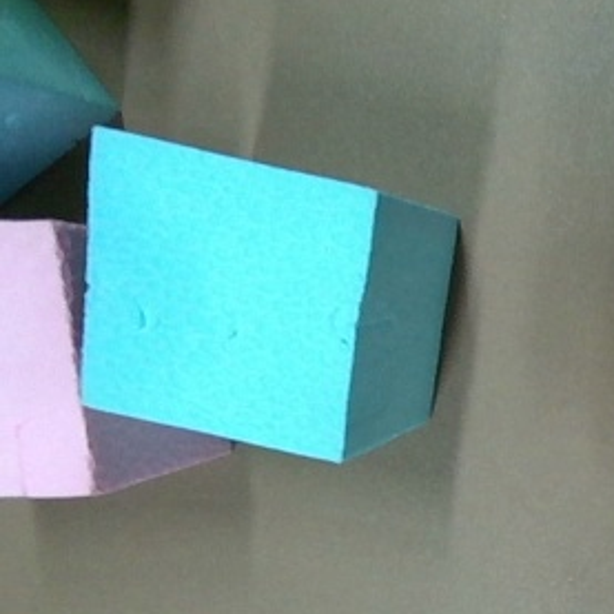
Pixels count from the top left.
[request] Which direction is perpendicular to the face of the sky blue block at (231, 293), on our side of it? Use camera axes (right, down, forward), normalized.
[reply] x=-0.42, y=0.03, z=-0.91
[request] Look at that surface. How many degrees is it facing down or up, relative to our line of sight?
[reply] down by 2°
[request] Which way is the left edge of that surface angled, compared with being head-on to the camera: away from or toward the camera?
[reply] away from the camera
